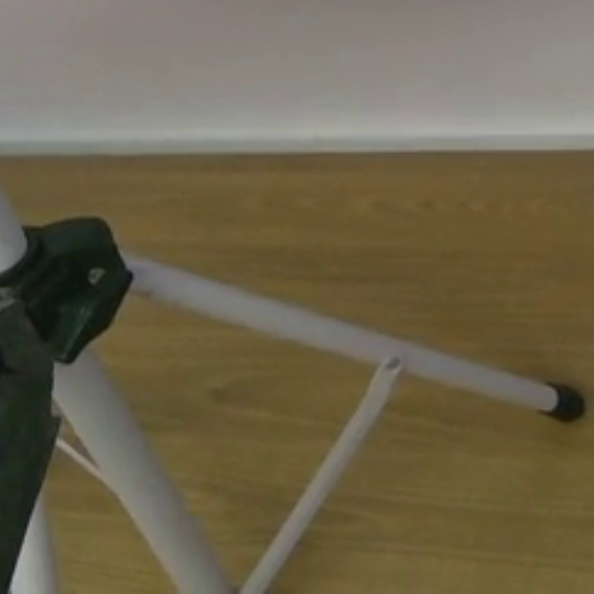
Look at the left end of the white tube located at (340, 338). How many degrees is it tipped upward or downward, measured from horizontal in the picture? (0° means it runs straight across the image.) 17 degrees up
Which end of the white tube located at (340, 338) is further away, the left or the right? right
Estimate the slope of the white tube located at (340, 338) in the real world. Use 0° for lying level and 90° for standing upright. 55 degrees
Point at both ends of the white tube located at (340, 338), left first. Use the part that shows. (120, 271) and (556, 402)
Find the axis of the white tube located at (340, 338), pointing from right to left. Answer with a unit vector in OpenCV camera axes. x=-0.72, y=-0.25, z=-0.64
